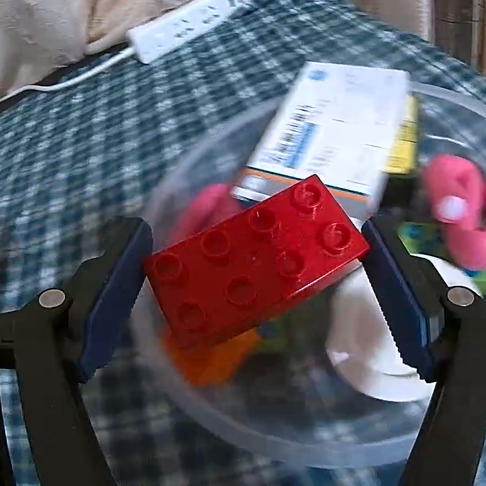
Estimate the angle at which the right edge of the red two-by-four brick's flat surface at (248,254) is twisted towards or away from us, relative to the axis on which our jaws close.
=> Towards by 1°
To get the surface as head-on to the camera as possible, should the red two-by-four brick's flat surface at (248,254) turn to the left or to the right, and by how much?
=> Turn it right by 2°
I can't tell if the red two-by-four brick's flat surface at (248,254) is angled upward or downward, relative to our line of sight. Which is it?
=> Up
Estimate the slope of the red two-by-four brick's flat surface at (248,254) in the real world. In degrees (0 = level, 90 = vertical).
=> 21°
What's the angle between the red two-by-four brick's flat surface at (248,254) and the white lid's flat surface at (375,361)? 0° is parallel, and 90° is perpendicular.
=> 20°
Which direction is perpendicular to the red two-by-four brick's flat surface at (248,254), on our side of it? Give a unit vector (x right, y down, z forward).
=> x=-0.05, y=-0.31, z=-0.95
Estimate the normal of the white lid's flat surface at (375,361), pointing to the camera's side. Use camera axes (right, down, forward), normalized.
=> x=-0.24, y=-0.57, z=-0.79
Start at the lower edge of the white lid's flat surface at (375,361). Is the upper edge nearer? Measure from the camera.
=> Nope
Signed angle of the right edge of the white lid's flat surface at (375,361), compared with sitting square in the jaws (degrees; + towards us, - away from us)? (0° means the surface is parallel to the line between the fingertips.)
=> 12
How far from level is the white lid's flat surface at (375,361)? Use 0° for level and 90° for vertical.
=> 3°
